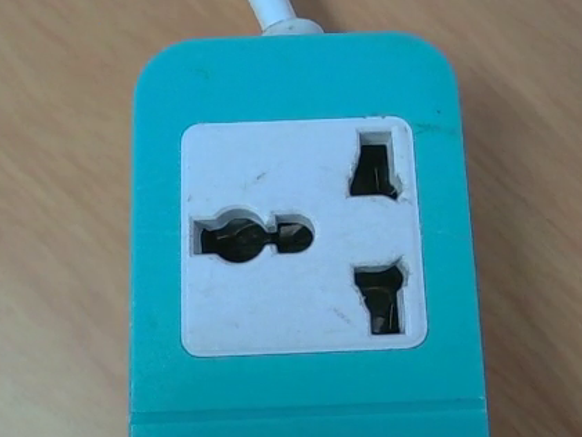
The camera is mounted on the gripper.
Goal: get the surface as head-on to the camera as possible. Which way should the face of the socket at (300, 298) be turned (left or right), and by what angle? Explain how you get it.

Normal (right, down, forward): x=-0.04, y=-0.32, z=-0.95
Result: turn it right by 2°

